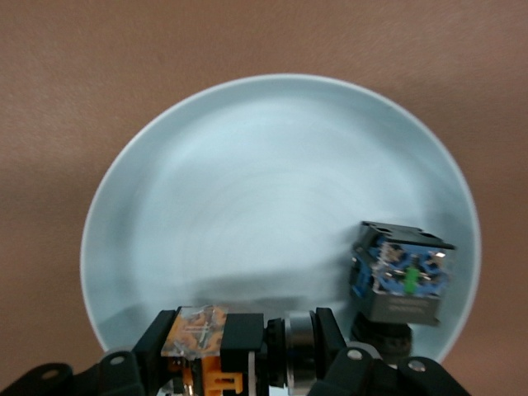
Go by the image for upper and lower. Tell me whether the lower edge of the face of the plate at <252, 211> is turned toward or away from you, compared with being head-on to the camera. away
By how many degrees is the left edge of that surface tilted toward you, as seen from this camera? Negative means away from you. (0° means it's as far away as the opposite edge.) 1
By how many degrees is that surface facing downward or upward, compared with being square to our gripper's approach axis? down by 10°
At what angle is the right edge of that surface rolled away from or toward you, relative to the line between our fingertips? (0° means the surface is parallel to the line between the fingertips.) away by 3°
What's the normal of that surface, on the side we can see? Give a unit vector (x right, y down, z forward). x=0.05, y=0.24, z=-0.97
